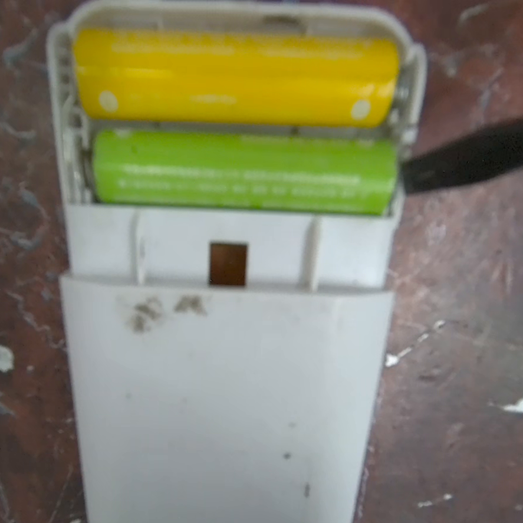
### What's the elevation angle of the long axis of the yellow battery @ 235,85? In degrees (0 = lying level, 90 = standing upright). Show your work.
Ends: right 392,100; left 75,71
Axis, left to right (right, down, forward): [0.99, 0.08, 0.11]
Up: [0.08, 0.16, -0.98]
Result: 1 degree

